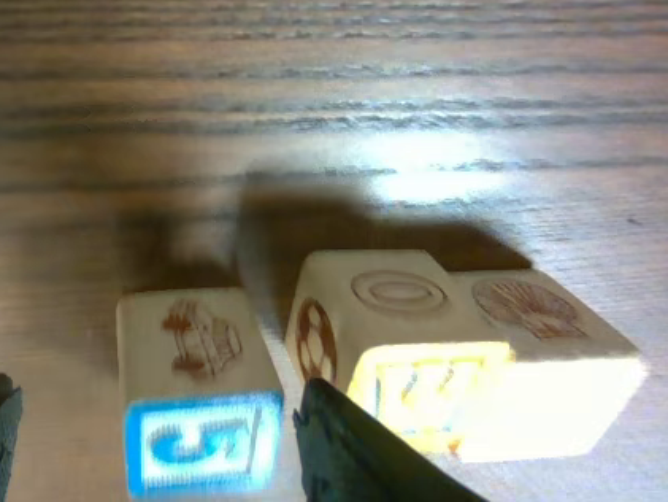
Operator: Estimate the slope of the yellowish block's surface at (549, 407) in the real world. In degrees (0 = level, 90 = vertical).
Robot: 1 deg
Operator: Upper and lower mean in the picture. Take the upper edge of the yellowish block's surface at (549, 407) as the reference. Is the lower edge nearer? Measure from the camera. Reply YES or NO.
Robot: NO
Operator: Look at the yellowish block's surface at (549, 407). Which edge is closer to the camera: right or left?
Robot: left
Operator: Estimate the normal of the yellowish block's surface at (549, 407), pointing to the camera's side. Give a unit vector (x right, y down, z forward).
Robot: [0.38, 0.53, -0.76]
